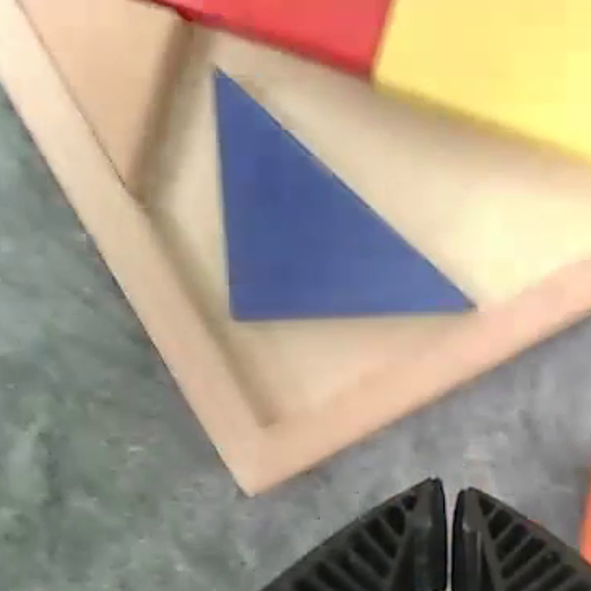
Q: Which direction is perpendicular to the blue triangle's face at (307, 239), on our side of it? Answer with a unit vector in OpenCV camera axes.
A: x=-0.22, y=-0.03, z=-0.98
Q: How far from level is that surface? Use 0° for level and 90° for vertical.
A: 2 deg
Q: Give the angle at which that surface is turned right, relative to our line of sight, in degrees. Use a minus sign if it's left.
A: -12
